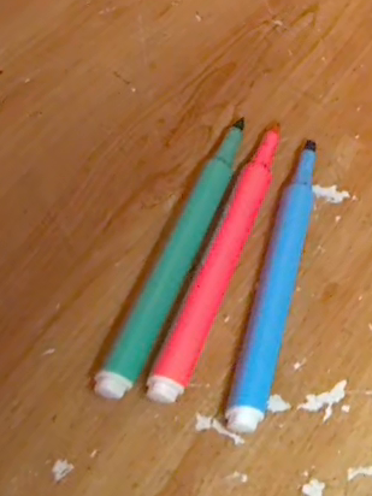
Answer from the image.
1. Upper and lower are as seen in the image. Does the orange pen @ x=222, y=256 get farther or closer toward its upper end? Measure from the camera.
Farther
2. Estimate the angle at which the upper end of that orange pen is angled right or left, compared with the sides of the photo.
23° right
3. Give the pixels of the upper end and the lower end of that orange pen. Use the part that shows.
x=276, y=129 and x=158, y=401
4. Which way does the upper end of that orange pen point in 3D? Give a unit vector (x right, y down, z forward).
(0.37, -0.86, 0.35)
